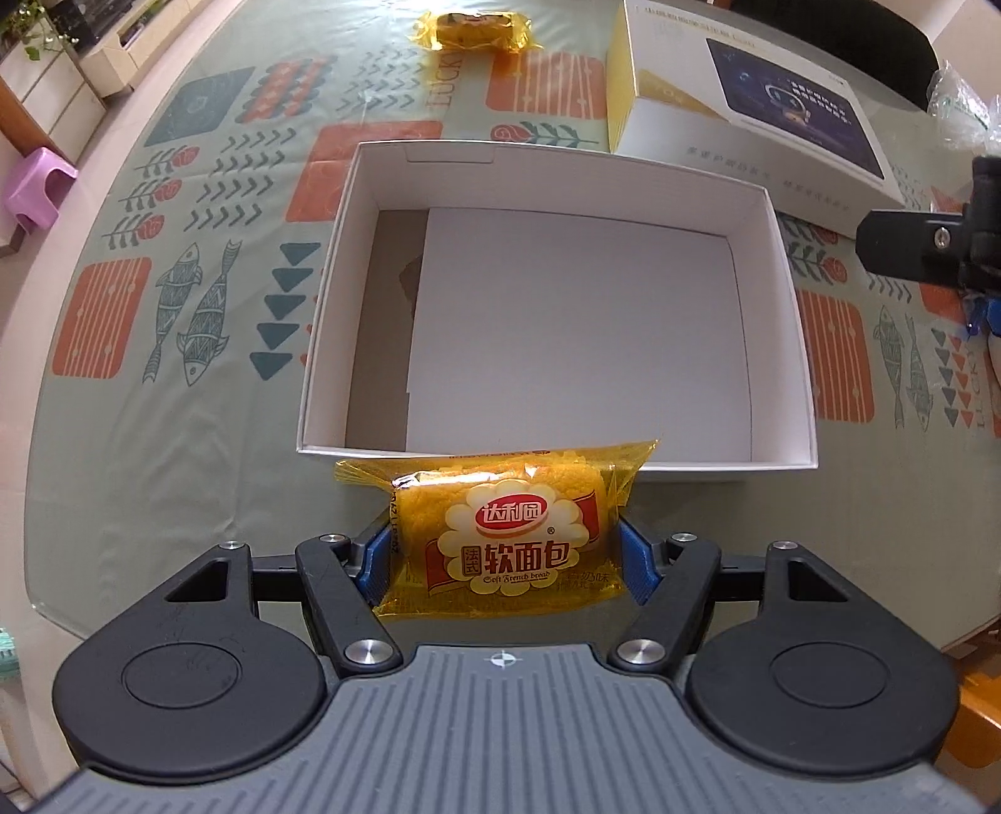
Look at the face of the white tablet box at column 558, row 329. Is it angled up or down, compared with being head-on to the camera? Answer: up
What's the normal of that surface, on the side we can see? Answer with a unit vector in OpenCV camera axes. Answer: x=0.04, y=-0.20, z=-0.98
